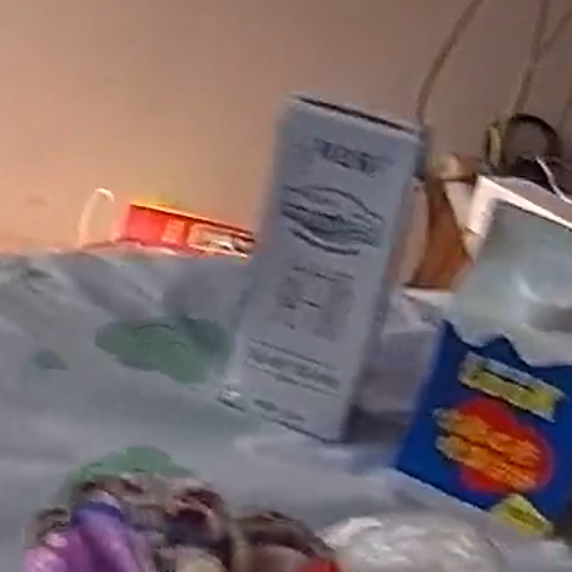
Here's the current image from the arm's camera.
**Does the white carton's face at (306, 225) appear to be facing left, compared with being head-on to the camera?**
Yes.

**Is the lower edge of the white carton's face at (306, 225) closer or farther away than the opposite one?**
Farther away.

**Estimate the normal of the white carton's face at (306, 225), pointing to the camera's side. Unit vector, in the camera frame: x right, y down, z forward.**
x=-0.24, y=0.31, z=-0.92

